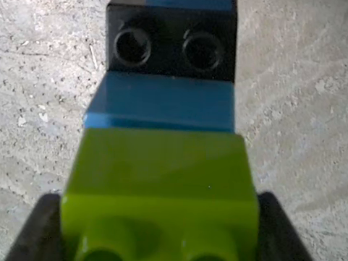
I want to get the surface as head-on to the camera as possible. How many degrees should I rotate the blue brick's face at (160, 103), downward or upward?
Turn it 61 degrees down

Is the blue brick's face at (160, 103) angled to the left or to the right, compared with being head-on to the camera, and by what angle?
2 degrees right

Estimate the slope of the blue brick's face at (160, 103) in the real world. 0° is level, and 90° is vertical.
89 degrees

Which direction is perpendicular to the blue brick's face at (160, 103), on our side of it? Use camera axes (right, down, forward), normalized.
x=0.03, y=-0.85, z=-0.53

